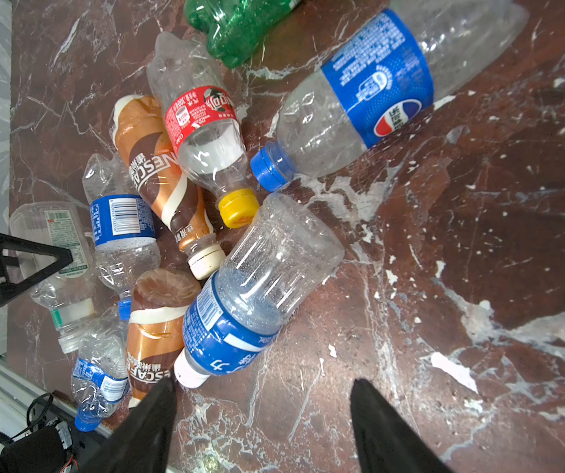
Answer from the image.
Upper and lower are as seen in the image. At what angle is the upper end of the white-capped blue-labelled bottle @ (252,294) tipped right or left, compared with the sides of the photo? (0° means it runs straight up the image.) Right by 35 degrees.
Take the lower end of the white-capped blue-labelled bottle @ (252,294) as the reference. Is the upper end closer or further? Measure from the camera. Closer.
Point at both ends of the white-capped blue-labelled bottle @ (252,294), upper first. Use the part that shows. (311,212) and (185,388)
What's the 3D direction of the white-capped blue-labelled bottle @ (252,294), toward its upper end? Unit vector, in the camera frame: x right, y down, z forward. (0.58, -0.78, -0.23)
